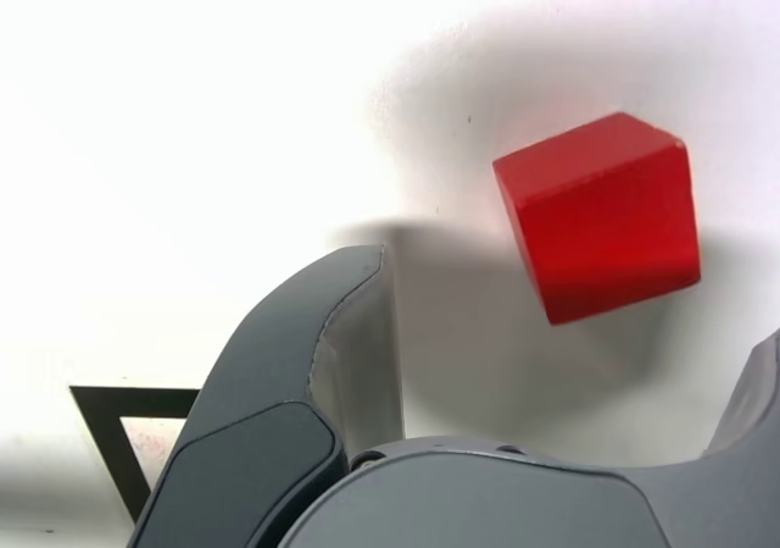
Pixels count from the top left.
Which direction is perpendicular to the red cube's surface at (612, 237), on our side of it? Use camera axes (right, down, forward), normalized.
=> [-0.07, 0.44, -0.90]
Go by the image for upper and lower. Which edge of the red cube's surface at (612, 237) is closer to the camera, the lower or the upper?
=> the upper edge
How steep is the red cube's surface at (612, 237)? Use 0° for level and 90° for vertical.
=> 2 deg
